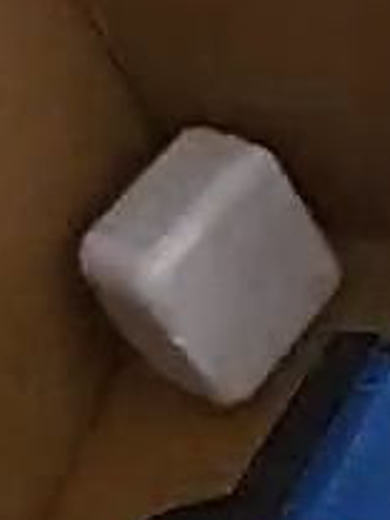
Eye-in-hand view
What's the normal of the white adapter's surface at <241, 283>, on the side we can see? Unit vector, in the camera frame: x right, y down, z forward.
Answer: (0.52, 0.37, -0.77)
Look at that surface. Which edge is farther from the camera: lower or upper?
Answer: lower
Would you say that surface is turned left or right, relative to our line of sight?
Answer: right
